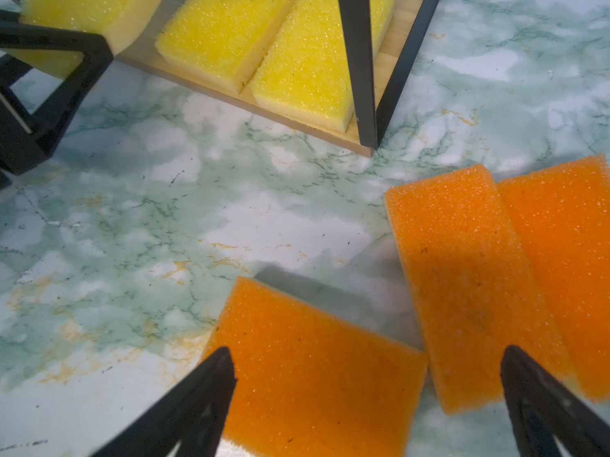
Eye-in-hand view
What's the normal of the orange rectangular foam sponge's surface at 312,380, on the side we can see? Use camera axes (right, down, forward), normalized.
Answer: (-0.26, -0.21, -0.94)
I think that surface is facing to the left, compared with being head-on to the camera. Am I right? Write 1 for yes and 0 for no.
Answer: 1
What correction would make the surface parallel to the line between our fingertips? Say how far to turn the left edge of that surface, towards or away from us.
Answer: turn it 3° towards us
